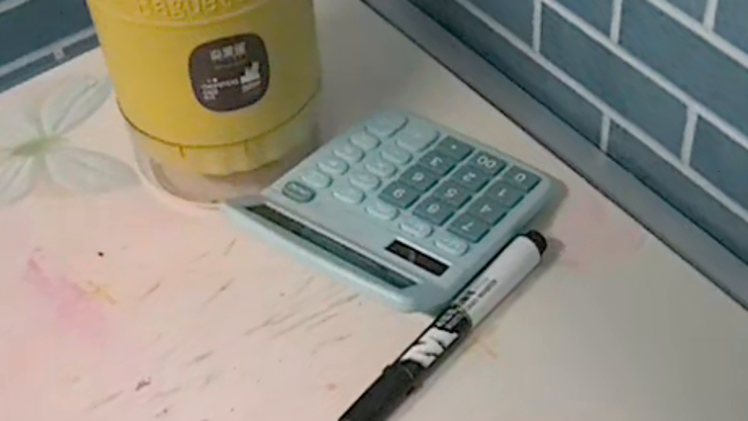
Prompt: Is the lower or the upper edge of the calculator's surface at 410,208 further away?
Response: The upper edge.

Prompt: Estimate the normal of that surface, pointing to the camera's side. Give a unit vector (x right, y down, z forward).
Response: x=-0.03, y=-0.77, z=-0.63

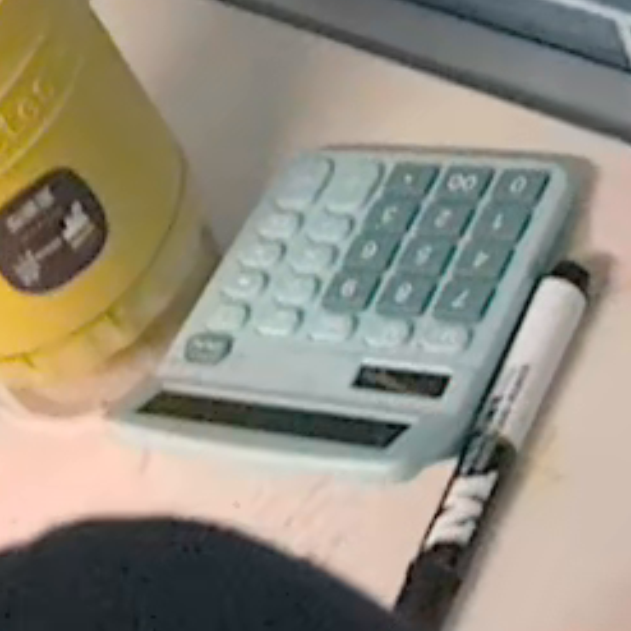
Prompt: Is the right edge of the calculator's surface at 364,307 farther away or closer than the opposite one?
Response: Closer.

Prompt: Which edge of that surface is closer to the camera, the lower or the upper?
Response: The lower edge.

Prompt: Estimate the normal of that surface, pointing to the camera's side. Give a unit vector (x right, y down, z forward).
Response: x=-0.39, y=-0.62, z=-0.68

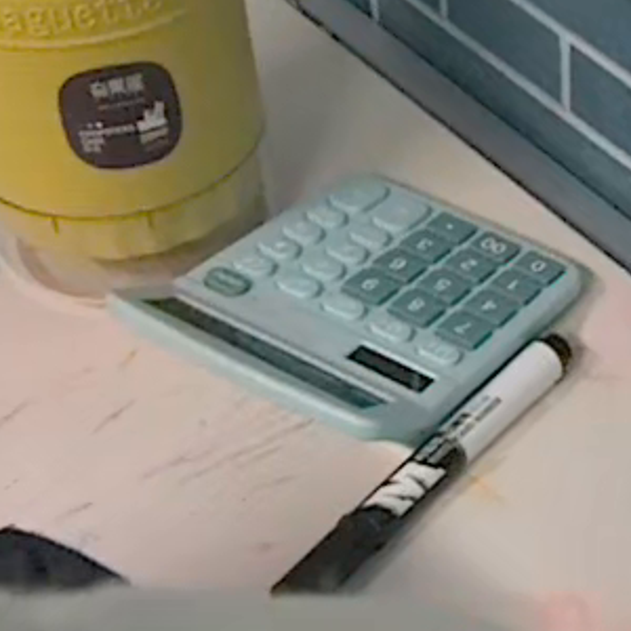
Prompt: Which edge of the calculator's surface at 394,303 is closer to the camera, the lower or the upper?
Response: The lower edge.

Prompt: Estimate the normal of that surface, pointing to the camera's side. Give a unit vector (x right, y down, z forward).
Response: x=-0.07, y=-0.78, z=-0.62

